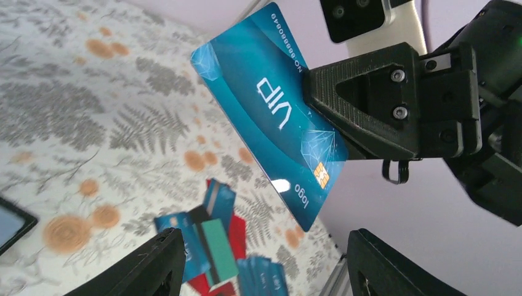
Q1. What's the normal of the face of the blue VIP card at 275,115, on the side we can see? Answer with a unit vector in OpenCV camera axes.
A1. (0.68, -0.06, -0.73)

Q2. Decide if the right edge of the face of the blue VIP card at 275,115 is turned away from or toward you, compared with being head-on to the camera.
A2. away from me

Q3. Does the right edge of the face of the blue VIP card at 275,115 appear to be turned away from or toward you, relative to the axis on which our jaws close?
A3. away from me

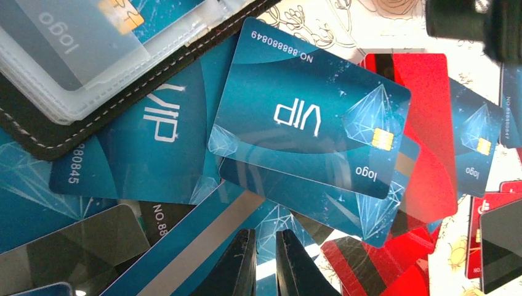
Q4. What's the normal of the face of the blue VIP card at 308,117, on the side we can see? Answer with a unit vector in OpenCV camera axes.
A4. (0.29, 0.02, -0.96)

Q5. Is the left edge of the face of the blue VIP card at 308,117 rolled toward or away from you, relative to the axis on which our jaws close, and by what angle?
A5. 18 deg toward me

